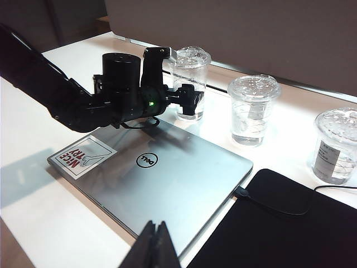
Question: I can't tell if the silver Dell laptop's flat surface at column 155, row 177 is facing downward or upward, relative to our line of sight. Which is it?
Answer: up

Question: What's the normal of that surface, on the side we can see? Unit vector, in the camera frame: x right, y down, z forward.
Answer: x=-0.06, y=-0.79, z=-0.61

